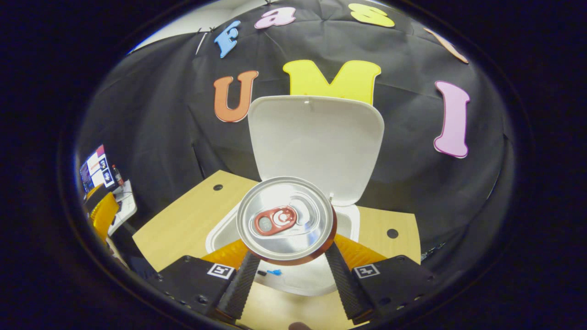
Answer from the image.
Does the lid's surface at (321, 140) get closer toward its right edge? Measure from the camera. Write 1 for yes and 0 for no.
1
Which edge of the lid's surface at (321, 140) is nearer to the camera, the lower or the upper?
Upper.
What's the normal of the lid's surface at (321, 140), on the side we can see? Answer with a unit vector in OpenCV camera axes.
(-0.36, 0.52, -0.77)
